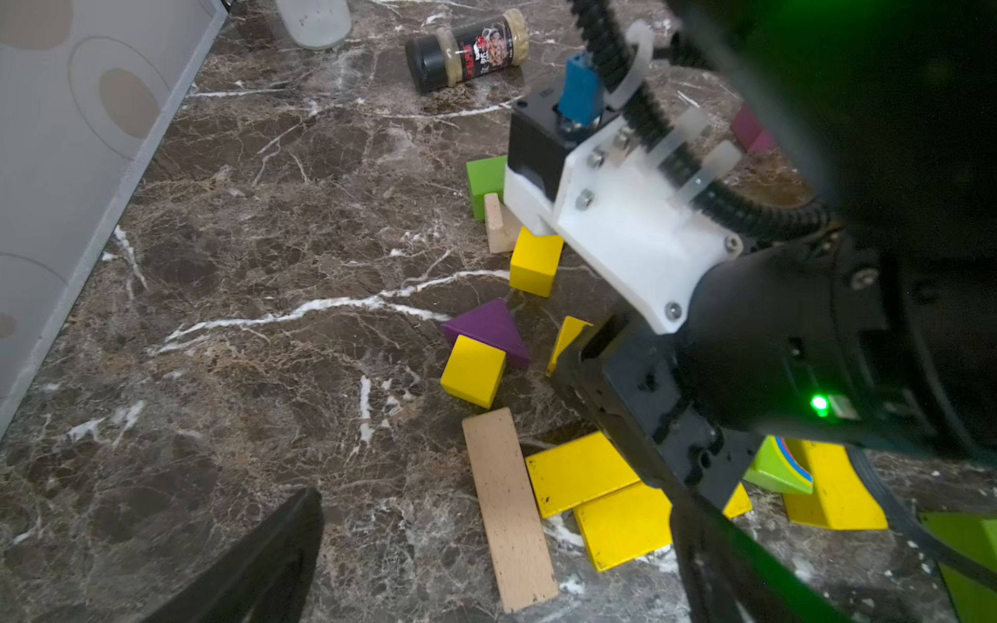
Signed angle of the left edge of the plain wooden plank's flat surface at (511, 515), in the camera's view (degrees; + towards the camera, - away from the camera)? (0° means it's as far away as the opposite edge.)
2

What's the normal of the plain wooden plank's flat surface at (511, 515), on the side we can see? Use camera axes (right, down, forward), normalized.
(0.00, -0.39, -0.92)

